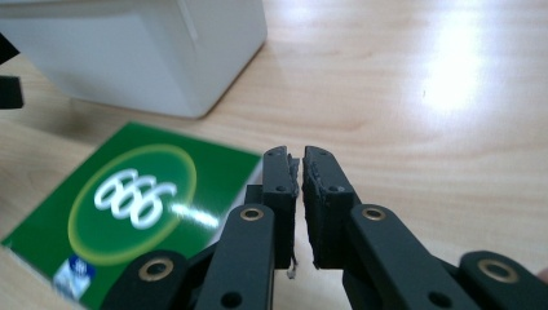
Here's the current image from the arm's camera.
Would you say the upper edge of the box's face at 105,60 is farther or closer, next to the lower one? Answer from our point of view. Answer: Closer
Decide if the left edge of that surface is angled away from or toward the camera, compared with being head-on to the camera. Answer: Away
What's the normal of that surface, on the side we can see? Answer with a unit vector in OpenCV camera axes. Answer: x=-0.37, y=0.79, z=-0.49
